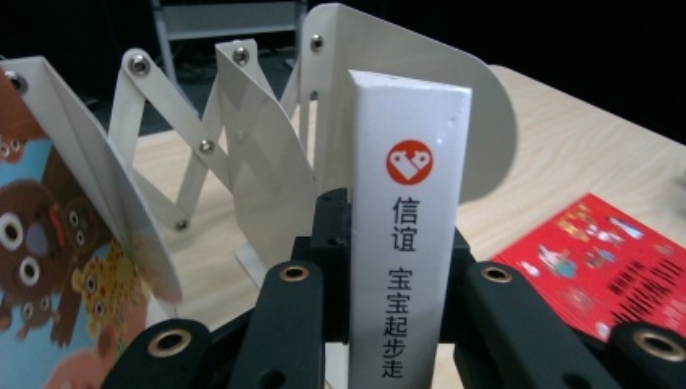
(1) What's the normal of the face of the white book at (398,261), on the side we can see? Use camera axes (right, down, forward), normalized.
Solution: x=-0.01, y=0.40, z=-0.92
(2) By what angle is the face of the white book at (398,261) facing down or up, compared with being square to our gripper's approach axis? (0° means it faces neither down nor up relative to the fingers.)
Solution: down by 6°
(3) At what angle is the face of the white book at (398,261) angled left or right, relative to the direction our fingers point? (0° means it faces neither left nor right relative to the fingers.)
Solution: 0°
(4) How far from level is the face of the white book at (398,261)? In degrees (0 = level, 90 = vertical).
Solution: 76°
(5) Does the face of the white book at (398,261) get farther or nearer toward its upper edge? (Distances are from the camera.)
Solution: nearer
